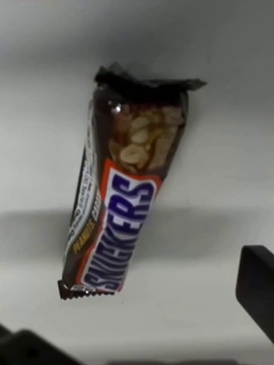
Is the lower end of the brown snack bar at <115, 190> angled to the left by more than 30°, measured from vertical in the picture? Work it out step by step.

Ends: lower <82, 304>; upper <151, 68>
Result: no

